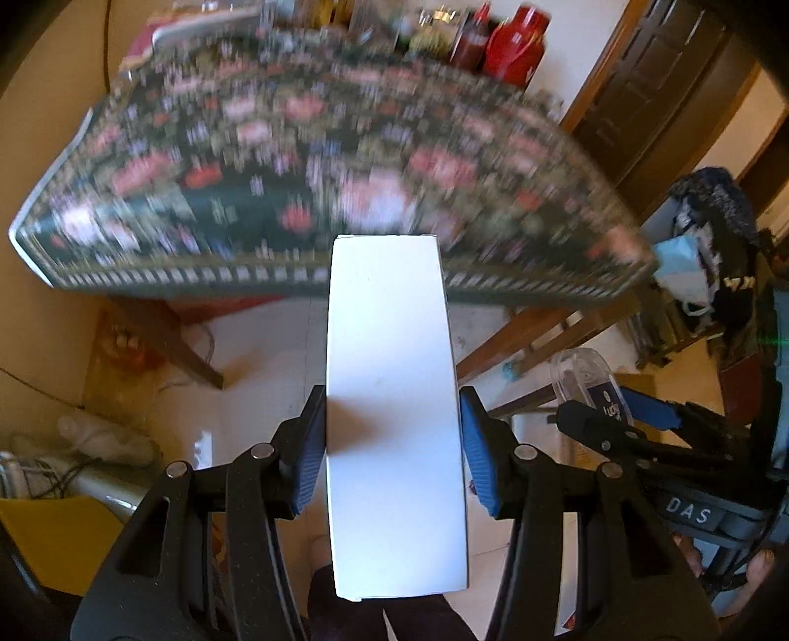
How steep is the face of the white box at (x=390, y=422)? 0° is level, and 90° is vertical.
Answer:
11°
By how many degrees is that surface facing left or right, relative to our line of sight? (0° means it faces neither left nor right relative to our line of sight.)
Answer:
0°
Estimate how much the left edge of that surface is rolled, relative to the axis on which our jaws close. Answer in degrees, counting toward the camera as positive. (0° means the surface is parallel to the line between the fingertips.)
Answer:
0
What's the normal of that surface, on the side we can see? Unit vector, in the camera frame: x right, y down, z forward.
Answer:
x=0.01, y=-0.41, z=-0.91
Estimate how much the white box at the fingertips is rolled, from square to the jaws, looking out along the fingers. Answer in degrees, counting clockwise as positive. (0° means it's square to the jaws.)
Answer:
-4
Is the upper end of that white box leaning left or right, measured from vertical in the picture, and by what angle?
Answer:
left by 3°
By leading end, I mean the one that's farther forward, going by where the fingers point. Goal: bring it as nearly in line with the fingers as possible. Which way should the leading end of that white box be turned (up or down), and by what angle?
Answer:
turn it down by 50°
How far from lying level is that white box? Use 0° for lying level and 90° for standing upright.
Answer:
2°
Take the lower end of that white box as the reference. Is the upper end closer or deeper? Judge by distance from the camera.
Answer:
deeper
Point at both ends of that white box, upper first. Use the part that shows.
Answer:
(x=383, y=234) and (x=405, y=599)
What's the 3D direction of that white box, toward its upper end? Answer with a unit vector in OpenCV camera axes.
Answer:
x=-0.06, y=-0.91, z=0.41
